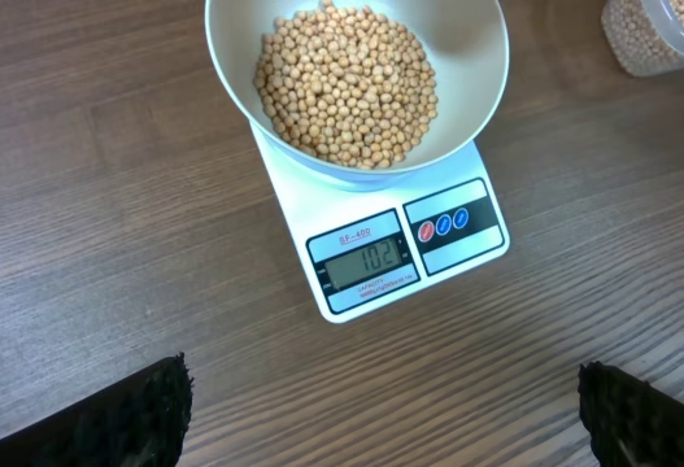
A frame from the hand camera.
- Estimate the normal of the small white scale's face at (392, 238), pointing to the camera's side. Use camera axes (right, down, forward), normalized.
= [0.12, -0.04, -0.99]
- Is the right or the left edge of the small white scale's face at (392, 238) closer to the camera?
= left
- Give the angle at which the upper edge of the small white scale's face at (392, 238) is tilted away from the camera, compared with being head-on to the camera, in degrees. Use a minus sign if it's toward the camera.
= 2
